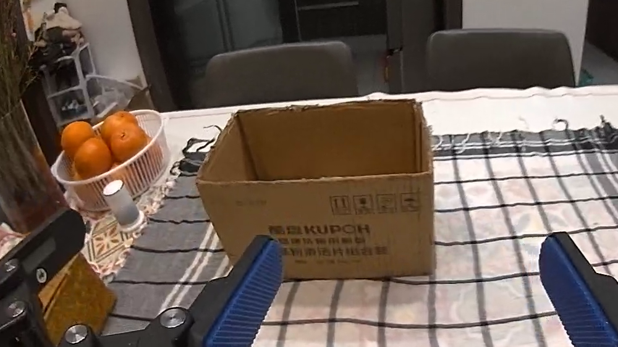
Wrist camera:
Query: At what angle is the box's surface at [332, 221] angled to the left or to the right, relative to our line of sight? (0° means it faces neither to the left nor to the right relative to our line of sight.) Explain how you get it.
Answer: Normal (right, down, forward): x=-0.16, y=0.62, z=-0.77
Result: Left by 9 deg
